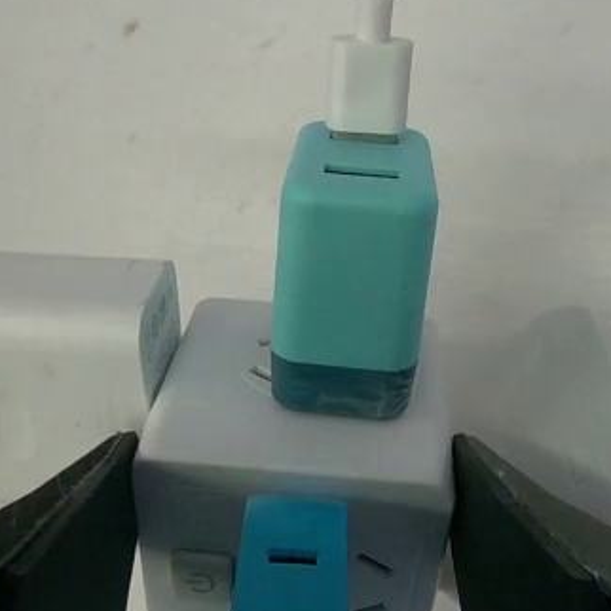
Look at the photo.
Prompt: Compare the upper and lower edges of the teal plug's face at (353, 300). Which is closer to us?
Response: The upper edge

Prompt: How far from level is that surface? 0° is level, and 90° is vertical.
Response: 35 degrees

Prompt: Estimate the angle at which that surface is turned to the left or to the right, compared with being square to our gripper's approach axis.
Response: To the left by 5 degrees

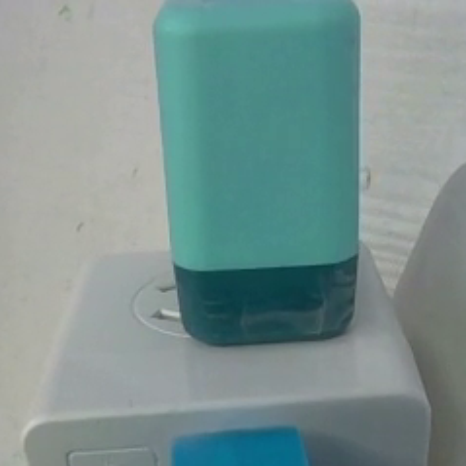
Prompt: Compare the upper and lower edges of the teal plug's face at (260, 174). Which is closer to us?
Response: The upper edge

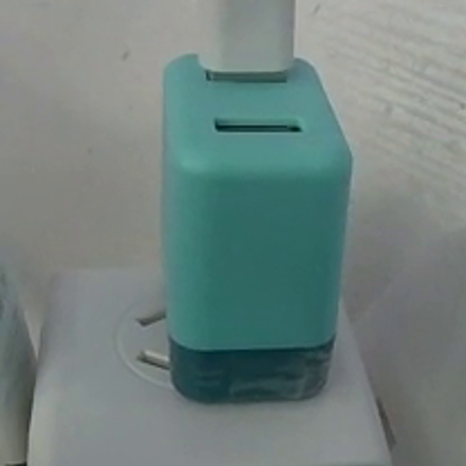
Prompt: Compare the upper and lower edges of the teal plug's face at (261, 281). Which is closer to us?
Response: The upper edge

